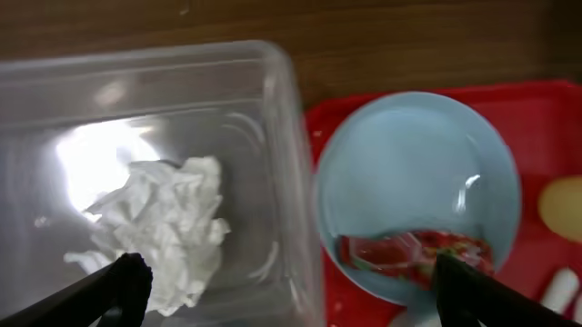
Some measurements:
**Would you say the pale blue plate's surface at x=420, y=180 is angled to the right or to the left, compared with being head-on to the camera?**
right

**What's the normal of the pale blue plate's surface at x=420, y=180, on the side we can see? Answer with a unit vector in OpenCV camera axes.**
x=0.07, y=-0.03, z=-1.00

